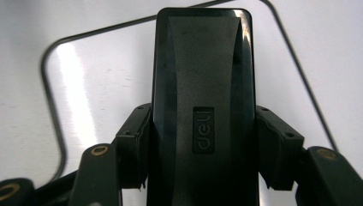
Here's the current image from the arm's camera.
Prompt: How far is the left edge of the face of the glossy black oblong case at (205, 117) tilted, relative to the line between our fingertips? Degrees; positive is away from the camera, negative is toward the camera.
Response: 3

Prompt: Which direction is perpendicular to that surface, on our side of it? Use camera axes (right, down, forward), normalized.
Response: (-0.04, -0.17, -0.98)

